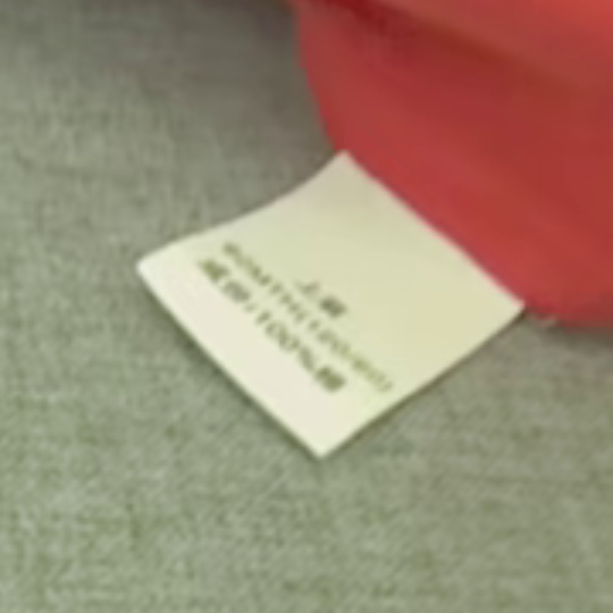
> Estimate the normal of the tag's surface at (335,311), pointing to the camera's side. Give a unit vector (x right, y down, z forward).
[0.31, -0.67, -0.68]
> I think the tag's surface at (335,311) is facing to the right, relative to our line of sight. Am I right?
Yes
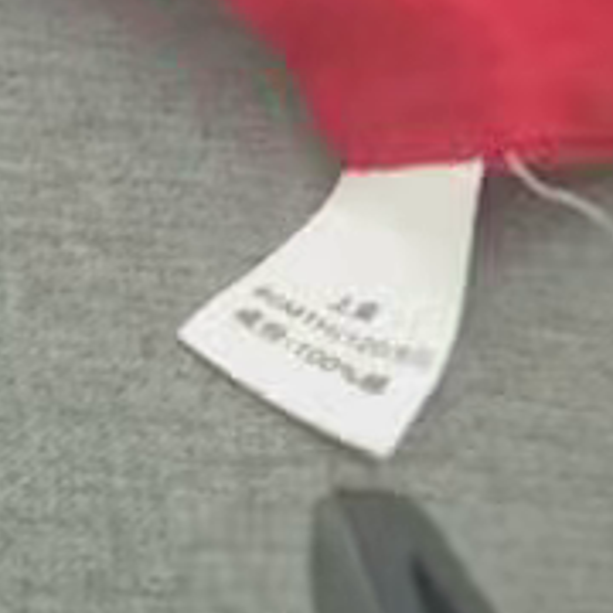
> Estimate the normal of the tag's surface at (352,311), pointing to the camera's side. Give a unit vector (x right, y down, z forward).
[0.23, -0.62, -0.75]
